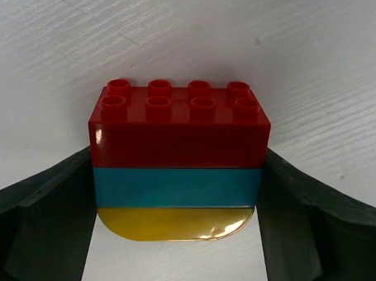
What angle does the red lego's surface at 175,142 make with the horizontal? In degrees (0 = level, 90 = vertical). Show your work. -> Normal (right, down, forward): (0.06, 0.52, -0.85)
Up: (0.07, 0.53, -0.84)
Result: 1°
